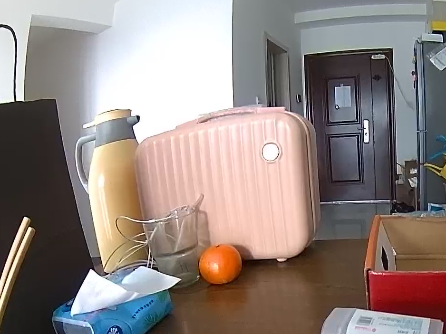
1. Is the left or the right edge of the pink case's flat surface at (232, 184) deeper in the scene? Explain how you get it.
Normal (right, down, forward): [-0.39, 0.11, -0.92]
Result: Left
